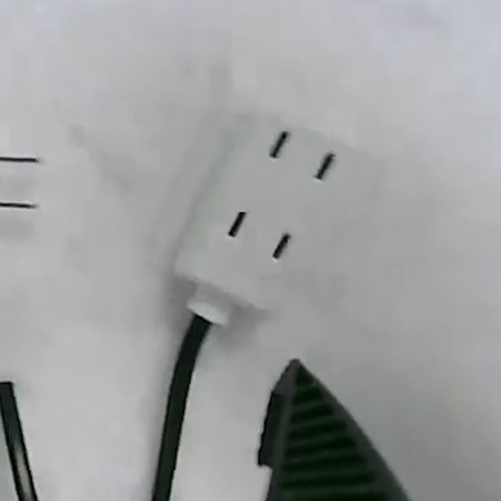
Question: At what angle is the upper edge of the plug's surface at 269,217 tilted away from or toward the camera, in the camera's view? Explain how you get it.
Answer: Normal (right, down, forward): (0.15, 0.04, -0.99)
Result: 0°

